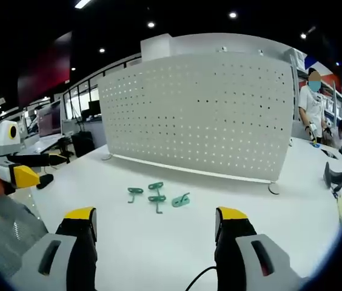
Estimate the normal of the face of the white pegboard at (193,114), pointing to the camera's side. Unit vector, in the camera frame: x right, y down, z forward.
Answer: [-0.39, 0.35, -0.85]
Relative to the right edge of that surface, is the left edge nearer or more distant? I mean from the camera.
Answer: more distant
